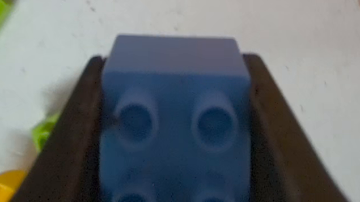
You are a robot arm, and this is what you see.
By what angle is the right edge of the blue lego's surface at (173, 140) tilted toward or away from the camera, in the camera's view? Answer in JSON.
{"direction": "away", "degrees": 2}
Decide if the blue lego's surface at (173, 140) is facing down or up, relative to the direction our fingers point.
up
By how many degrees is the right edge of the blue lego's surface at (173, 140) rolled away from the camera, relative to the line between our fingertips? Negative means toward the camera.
0
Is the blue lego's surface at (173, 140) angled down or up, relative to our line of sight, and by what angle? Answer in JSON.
{"direction": "down", "degrees": 29}
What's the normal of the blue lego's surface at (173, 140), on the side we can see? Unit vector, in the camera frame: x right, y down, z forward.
x=0.04, y=0.43, z=-0.90
